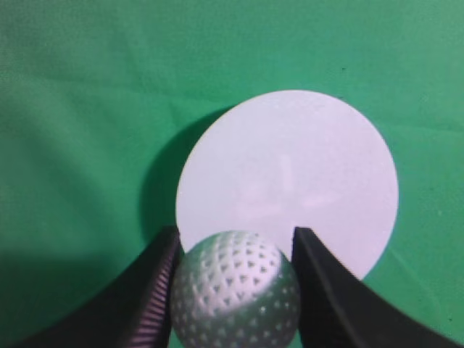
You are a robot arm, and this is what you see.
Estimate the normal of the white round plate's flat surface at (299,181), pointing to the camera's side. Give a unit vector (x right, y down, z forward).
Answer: x=0.07, y=0.16, z=-0.98
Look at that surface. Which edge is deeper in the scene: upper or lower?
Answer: lower
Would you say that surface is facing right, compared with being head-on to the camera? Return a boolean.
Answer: true
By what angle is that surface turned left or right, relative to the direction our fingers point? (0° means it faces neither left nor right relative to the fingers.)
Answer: right by 5 degrees
